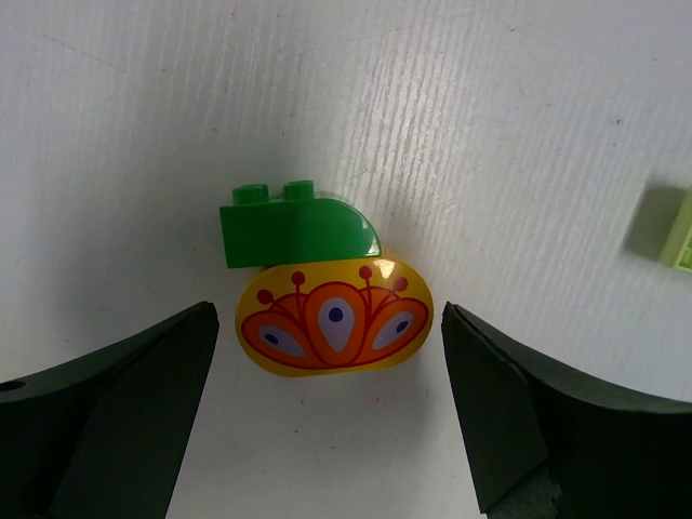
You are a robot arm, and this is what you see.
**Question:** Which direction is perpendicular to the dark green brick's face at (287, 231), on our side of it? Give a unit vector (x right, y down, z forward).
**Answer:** x=0.08, y=0.18, z=-0.98

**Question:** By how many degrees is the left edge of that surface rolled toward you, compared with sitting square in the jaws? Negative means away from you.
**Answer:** 5

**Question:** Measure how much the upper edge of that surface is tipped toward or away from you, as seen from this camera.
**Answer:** 7 deg toward

